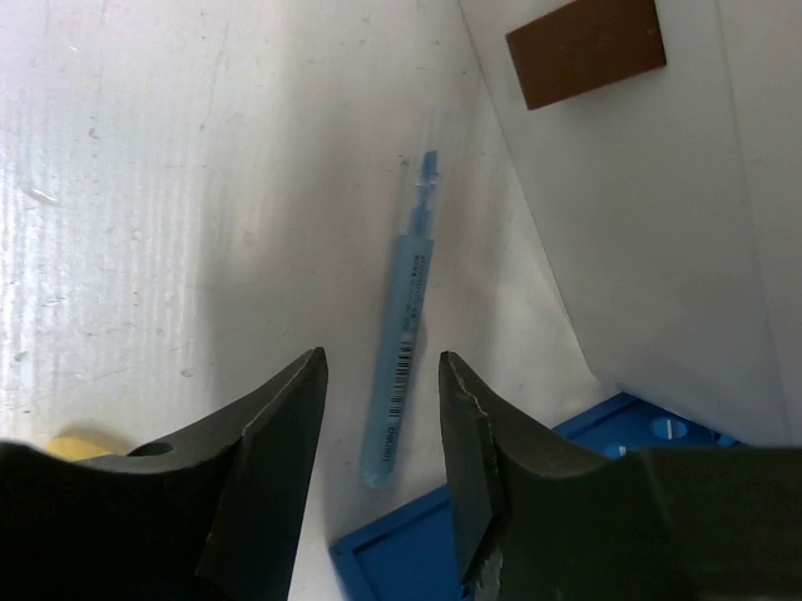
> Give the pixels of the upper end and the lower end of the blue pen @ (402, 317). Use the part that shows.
(431, 150) and (373, 487)
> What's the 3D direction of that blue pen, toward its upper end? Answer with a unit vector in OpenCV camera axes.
(0.17, -0.98, -0.06)
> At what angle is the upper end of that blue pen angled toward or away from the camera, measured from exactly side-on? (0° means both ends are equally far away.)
Toward the camera by 6°.
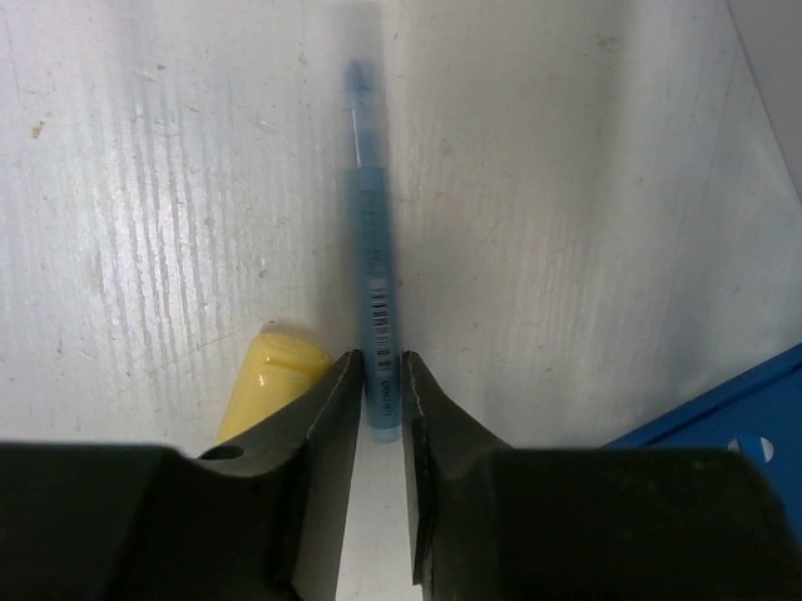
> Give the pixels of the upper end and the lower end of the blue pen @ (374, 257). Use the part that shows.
(358, 60) and (388, 441)
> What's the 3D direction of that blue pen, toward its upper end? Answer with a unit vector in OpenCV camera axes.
(-0.06, -0.97, -0.25)
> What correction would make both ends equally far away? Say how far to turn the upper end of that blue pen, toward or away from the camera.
Turn it away from the camera by 11°.
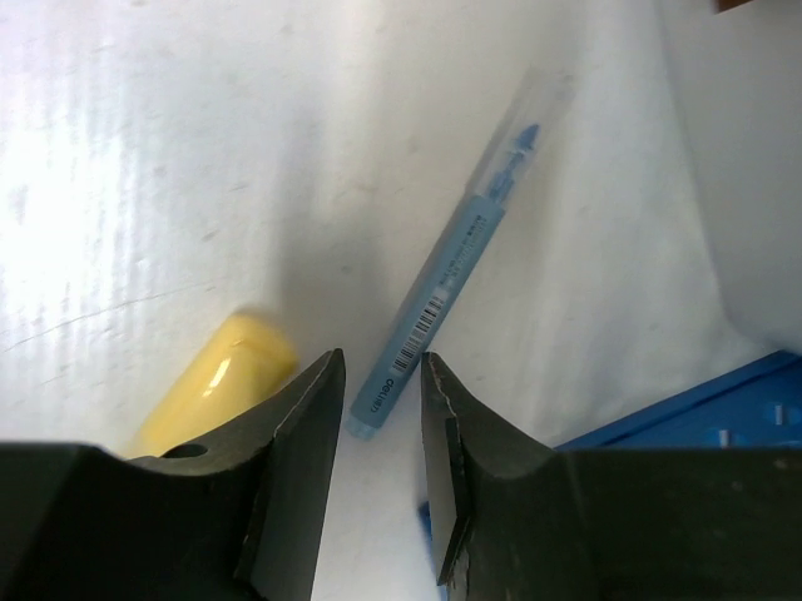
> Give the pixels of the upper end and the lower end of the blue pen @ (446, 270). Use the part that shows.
(543, 92) and (356, 436)
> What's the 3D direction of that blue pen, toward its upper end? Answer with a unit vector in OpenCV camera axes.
(0.47, -0.88, -0.08)
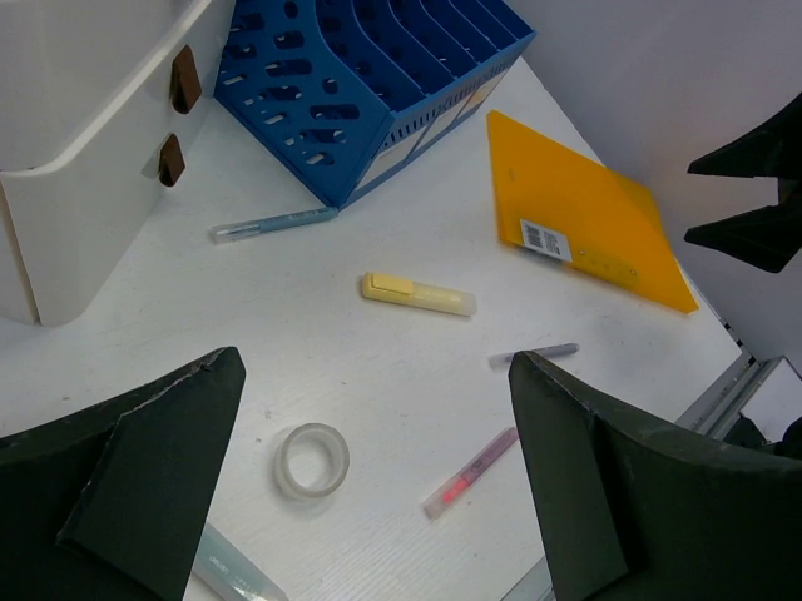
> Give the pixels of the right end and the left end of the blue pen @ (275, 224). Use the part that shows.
(339, 211) and (209, 237)
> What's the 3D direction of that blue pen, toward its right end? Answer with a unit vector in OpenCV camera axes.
(0.79, -0.27, 0.55)
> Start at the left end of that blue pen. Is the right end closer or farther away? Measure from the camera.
Farther away.
